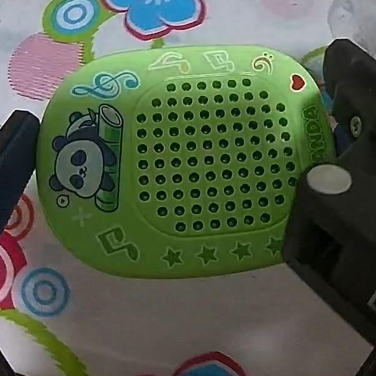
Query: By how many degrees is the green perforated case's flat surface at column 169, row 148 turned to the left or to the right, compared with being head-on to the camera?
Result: 0 degrees.
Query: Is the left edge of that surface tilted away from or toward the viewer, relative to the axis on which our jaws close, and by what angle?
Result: 1 degree toward.
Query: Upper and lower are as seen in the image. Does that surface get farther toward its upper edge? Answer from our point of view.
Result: Yes.
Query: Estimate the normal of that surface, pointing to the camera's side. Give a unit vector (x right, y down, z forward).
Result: [0.04, -0.10, -0.99]
